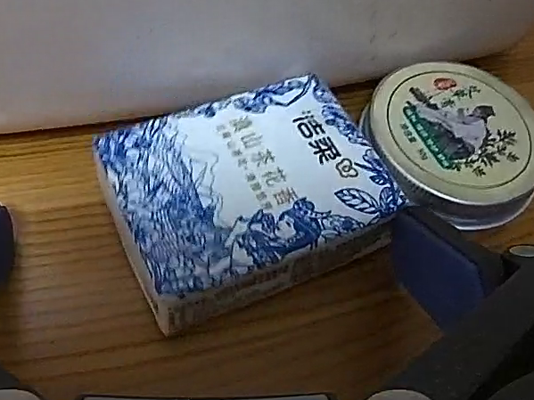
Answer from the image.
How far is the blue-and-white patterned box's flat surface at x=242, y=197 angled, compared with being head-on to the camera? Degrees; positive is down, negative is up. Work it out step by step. Normal (right, down, forward): [0.12, -0.52, -0.85]
Result: -31
